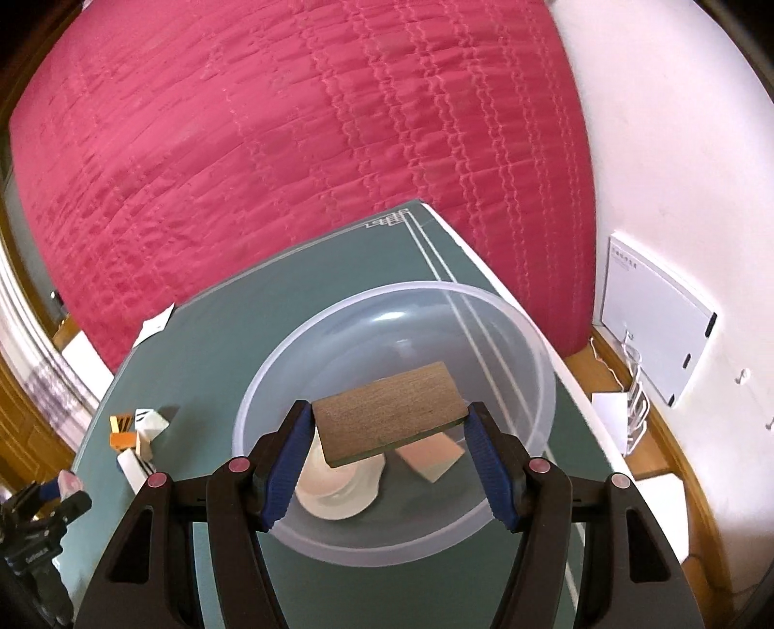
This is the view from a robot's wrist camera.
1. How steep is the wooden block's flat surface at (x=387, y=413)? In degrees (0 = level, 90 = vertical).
21°
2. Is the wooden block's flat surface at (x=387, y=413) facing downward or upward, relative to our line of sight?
up
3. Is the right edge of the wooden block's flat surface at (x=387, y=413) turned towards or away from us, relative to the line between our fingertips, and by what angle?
3° towards
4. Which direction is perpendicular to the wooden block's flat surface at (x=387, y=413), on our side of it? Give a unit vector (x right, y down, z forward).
[-0.06, -0.62, -0.78]
